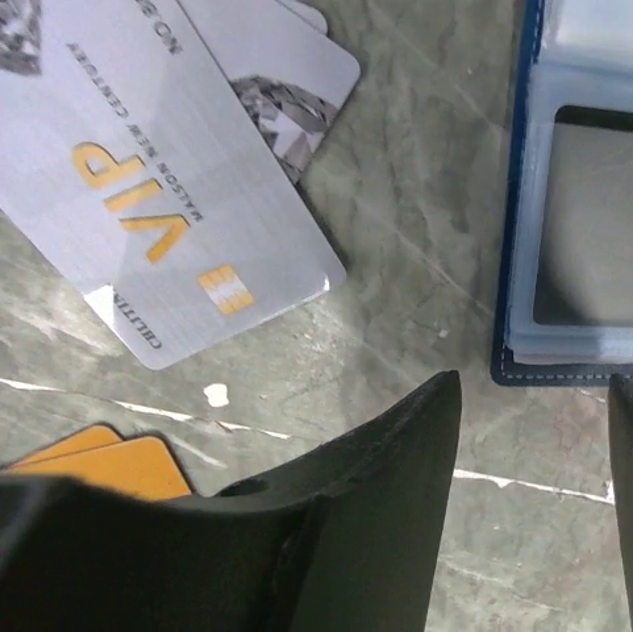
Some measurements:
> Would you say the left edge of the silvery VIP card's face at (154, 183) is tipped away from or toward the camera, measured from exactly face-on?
away
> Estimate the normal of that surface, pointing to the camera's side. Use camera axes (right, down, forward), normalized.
[-0.14, 0.40, -0.90]
